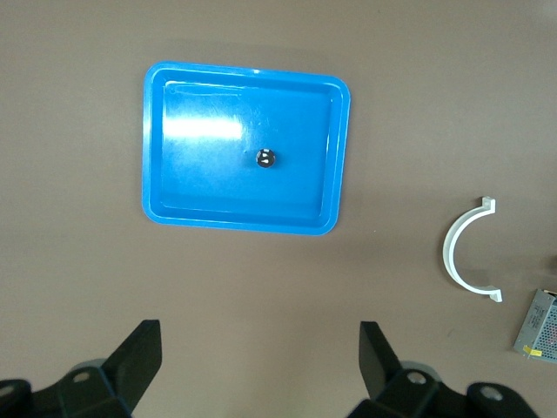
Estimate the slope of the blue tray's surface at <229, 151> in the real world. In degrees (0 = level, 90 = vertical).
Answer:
0 degrees
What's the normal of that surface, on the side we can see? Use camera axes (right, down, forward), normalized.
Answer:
[0.03, 0.16, -0.99]
